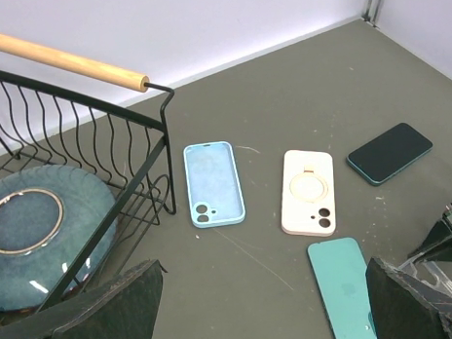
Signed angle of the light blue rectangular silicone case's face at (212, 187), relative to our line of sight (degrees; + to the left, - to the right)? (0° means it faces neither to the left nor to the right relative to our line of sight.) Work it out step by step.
Normal (right, down, forward): x=-0.04, y=-0.65, z=-0.76
Result: 5
